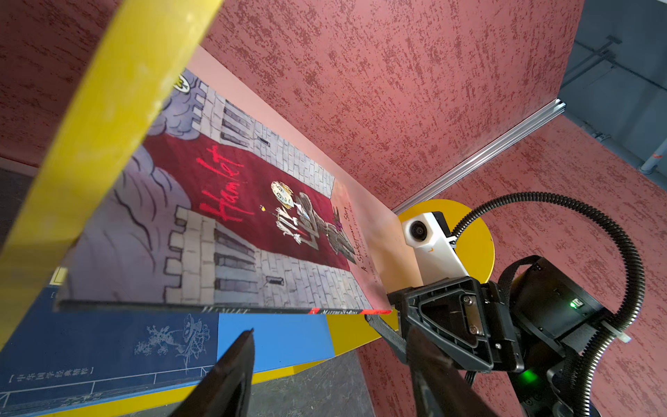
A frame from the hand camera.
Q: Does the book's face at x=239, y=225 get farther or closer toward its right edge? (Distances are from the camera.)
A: Farther.
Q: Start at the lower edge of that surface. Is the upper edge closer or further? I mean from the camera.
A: Further.
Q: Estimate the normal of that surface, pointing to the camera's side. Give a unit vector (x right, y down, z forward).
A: x=0.78, y=-0.51, z=-0.37
